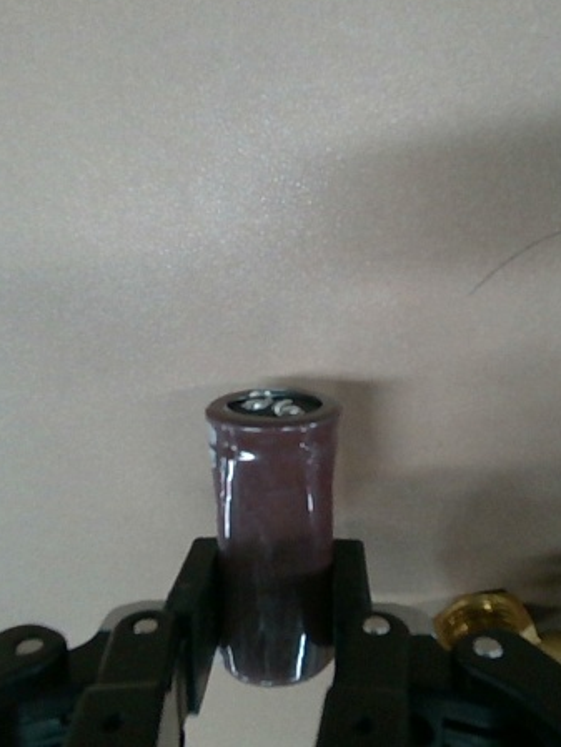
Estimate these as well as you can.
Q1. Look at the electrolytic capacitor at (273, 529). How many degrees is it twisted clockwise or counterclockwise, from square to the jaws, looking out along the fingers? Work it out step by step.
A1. Ends: lower (280, 684); upper (267, 389)
Axis, upper to lower (right, down, forward): [0.04, 0.98, 0.19]
Fingers: [0.06, -0.12, 0.99]
Result: 0°

